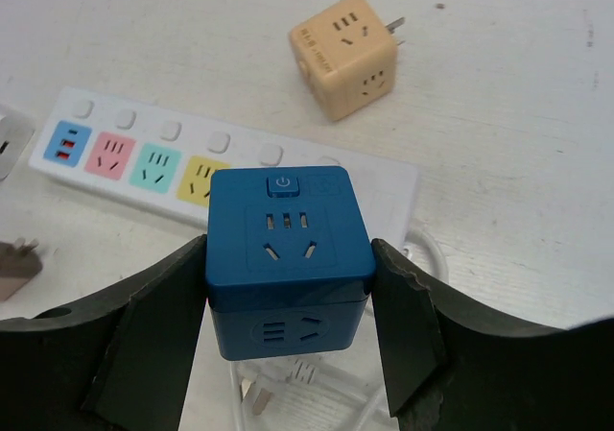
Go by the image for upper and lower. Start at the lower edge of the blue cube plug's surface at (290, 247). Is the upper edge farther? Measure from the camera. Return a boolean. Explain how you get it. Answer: Normal (right, down, forward): [0.07, -0.65, -0.75]
Result: True
